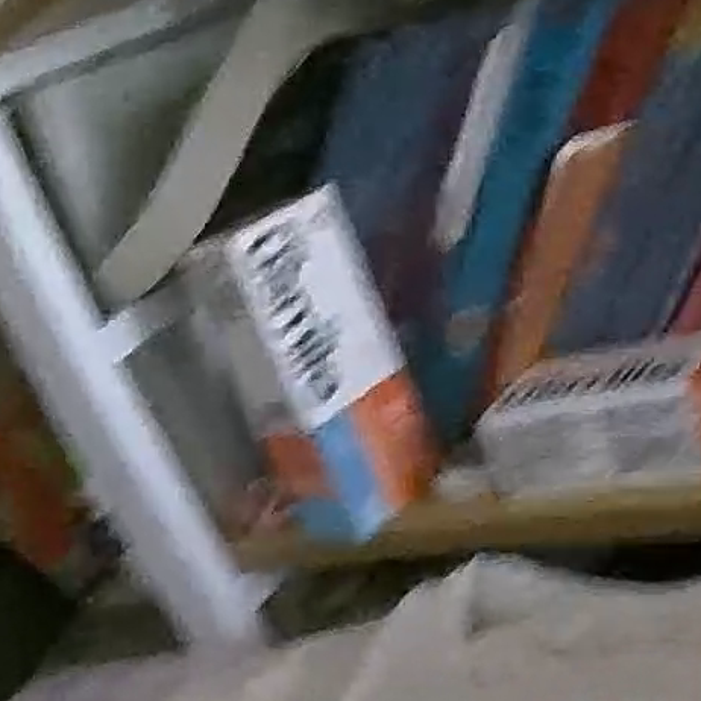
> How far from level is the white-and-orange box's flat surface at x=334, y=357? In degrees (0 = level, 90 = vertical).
89 deg
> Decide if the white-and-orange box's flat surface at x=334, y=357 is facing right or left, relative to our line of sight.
right
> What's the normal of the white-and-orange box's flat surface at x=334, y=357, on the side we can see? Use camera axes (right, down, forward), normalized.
(0.58, -0.06, -0.81)
